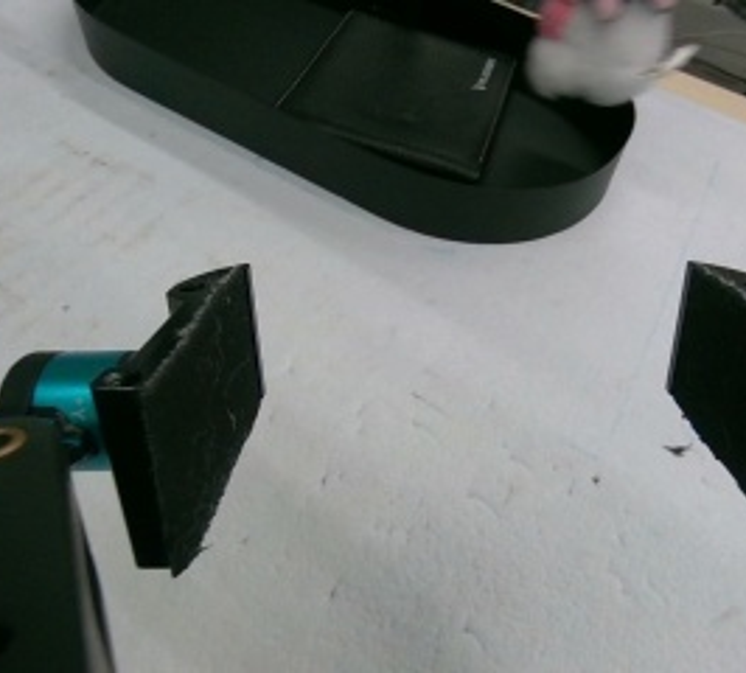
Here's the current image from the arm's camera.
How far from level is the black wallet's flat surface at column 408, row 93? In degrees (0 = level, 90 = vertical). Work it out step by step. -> Normal (right, down, forward): [0.07, -0.62, -0.78]
Up: [0.08, -0.60, -0.80]
Result: 2°.
